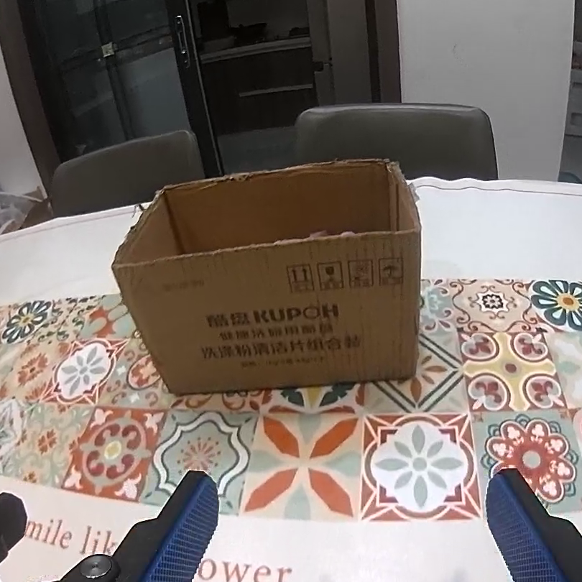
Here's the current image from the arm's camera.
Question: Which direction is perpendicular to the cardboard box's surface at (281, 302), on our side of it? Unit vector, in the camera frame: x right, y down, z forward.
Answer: [-0.06, 0.60, -0.79]

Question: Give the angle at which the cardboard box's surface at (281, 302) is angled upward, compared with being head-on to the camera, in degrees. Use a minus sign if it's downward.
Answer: -39

